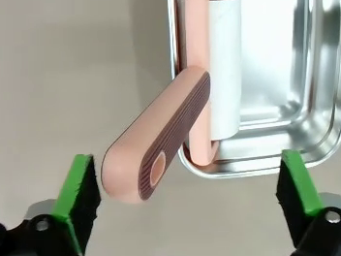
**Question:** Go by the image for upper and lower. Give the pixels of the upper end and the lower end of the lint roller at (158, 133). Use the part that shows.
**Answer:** (204, 69) and (111, 196)

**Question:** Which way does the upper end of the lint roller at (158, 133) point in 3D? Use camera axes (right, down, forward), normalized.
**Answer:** [0.34, -0.49, 0.80]

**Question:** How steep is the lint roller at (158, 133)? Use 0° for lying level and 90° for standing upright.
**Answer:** 67 degrees

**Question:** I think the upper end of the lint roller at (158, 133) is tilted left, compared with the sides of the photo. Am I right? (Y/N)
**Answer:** N

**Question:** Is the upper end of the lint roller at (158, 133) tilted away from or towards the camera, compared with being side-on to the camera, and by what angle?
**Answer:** away by 55 degrees

